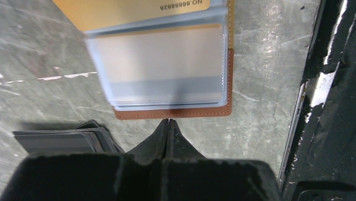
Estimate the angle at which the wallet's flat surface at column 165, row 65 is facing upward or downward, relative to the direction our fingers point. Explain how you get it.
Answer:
Normal (right, down, forward): x=-0.10, y=0.51, z=-0.85
Fingers: x=0.01, y=-0.77, z=0.64
Result: Up by 20 degrees.
